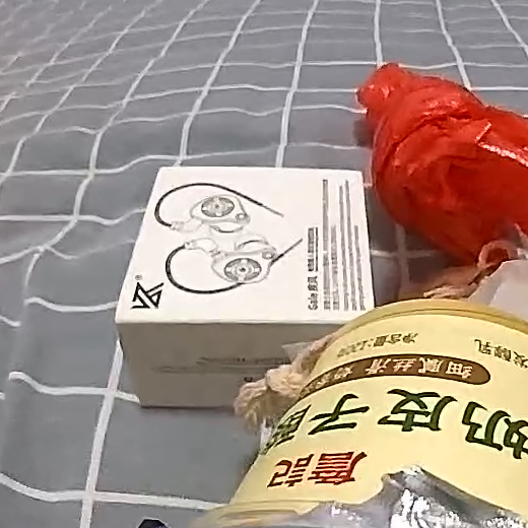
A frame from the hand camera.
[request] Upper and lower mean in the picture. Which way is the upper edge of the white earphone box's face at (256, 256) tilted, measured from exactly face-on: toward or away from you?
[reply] Away.
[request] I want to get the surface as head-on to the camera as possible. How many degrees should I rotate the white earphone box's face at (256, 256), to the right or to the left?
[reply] Turn it right by 3 degrees.
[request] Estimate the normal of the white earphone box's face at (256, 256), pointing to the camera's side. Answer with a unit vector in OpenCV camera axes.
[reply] (-0.03, -0.72, -0.69)
